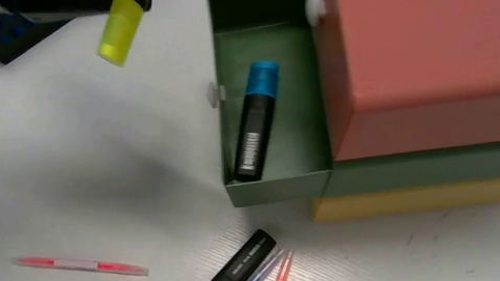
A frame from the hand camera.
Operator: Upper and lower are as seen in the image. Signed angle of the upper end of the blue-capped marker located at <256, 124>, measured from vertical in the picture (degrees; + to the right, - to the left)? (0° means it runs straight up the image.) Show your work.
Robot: Ends: upper <267, 61>; lower <246, 181>
Result: 10
